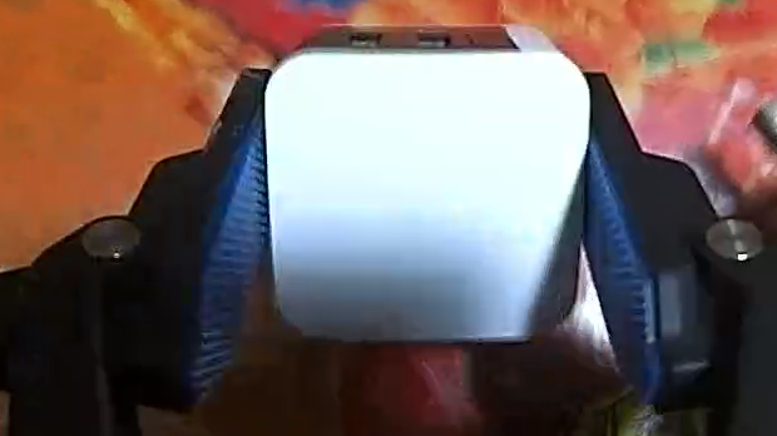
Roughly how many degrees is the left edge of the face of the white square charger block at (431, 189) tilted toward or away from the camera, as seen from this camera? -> 6 deg toward the camera
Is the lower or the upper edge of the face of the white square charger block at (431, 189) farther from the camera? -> the lower edge
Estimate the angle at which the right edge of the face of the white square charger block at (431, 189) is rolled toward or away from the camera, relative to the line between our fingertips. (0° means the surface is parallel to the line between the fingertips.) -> 4 deg away from the camera
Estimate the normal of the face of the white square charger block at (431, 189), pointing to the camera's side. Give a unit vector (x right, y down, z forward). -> x=0.05, y=0.28, z=-0.96
